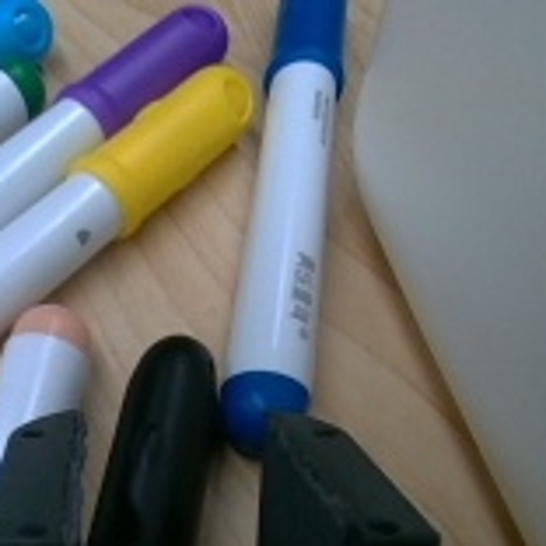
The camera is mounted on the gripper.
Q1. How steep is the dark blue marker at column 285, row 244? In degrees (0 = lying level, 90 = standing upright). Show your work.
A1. Ends: upper column 315, row 0; lower column 258, row 457
Axis, lower to upper (right, down, forward): [0.09, -0.76, 0.64]
Up: [0.17, -0.64, -0.75]
Result: 1 deg

